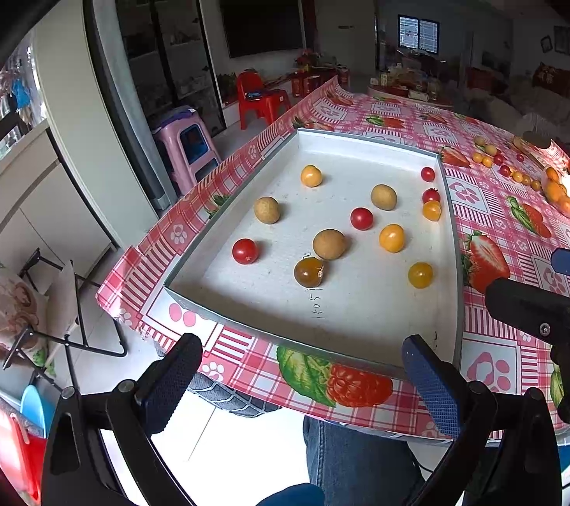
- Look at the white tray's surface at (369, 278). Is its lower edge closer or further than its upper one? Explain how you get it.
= Normal (right, down, forward): x=-0.11, y=-0.65, z=-0.75
Result: Closer.
